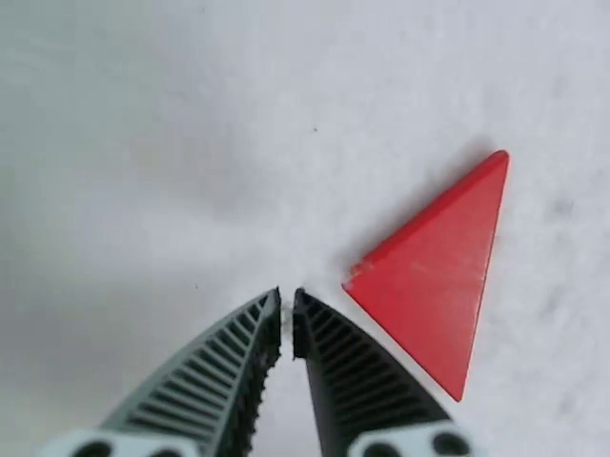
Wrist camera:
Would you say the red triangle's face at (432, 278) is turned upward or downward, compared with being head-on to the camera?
Down
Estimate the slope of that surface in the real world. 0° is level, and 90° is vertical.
1°
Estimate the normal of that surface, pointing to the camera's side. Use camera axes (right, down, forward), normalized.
(-0.03, 0.32, -0.95)
